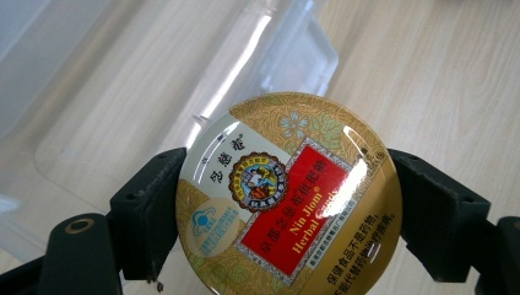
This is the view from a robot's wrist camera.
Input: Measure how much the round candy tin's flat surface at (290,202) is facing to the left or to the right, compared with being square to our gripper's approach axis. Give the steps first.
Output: Normal (right, down, forward): [-0.02, -0.07, -1.00]
Fingers: [0.00, -0.30, 0.95]
Result: to the left by 1°
